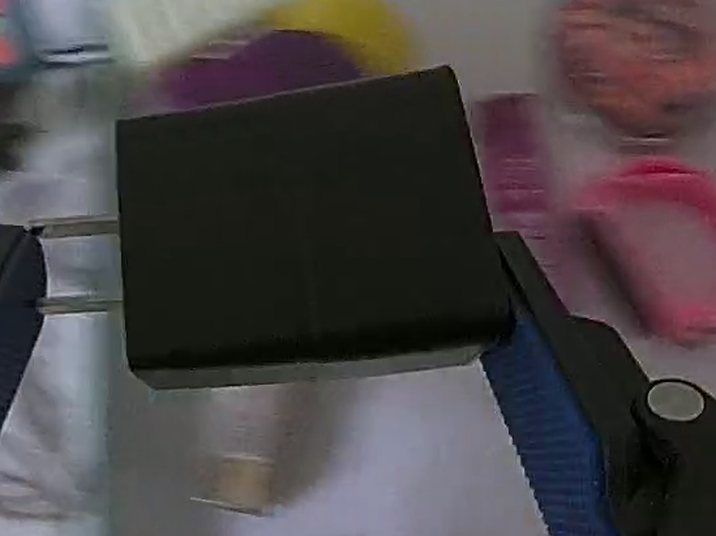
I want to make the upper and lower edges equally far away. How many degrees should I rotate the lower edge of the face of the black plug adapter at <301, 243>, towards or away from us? Turn it 16 deg away from us
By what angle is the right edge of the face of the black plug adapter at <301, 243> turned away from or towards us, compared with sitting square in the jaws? 9 deg towards
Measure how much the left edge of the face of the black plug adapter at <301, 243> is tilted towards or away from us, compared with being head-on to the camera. 5 deg away
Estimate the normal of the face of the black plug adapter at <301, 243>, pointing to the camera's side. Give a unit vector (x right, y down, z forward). (-0.02, -0.24, -0.97)
